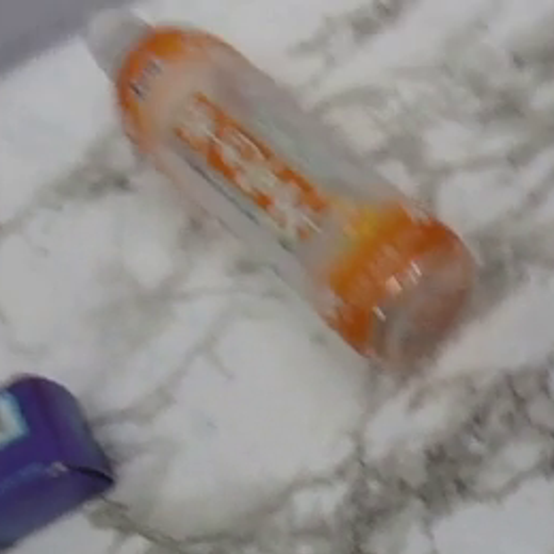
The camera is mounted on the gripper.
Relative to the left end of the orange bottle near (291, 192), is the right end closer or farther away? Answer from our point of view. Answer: Closer
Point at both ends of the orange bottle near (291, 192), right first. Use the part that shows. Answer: (451, 331) and (93, 20)
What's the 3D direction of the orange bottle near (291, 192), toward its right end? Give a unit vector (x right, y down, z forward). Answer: x=0.61, y=0.56, z=-0.56
